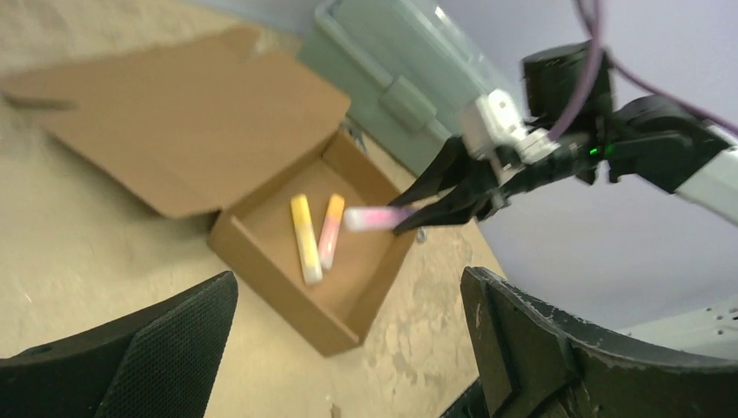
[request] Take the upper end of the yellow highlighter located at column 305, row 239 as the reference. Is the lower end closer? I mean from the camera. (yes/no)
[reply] Yes.
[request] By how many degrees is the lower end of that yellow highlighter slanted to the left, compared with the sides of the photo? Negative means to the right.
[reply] -11
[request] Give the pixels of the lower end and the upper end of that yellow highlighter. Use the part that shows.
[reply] column 314, row 284 and column 297, row 194
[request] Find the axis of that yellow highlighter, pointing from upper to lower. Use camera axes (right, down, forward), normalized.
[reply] x=0.24, y=0.87, z=-0.43
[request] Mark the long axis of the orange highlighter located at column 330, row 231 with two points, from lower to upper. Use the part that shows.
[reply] column 322, row 269 and column 338, row 194
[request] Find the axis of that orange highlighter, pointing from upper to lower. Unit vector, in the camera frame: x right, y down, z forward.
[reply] x=-0.10, y=0.75, z=-0.65
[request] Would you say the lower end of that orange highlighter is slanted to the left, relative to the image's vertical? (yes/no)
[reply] Yes.
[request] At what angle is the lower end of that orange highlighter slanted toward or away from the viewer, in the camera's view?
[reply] 37 deg toward.
